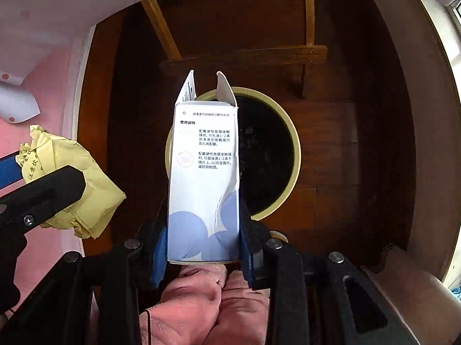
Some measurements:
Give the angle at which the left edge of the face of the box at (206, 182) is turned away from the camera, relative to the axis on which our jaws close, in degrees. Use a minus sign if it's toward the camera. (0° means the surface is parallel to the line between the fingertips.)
-2
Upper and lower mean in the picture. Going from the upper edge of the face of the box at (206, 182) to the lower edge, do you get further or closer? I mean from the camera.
closer
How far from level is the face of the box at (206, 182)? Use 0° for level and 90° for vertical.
28°
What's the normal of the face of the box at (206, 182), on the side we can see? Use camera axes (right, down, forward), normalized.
(0.16, -0.29, -0.94)
